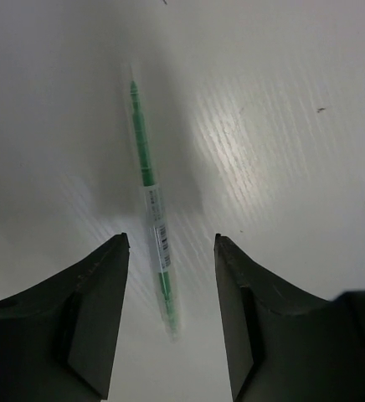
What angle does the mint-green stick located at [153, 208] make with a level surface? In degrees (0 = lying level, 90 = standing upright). 0 degrees.
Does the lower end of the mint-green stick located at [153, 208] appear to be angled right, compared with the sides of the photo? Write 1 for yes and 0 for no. 1
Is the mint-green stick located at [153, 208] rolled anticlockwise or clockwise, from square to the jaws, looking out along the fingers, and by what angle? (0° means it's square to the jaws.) 7 degrees anticlockwise.
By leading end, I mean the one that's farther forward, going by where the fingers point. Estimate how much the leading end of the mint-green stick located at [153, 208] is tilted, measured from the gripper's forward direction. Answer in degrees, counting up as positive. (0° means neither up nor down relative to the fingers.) 64
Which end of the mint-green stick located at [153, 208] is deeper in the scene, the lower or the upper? Lower.
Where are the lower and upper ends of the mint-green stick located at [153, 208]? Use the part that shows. [176, 336] and [132, 80]
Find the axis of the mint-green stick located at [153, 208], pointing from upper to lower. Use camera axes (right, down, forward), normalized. x=0.12, y=0.91, z=0.40
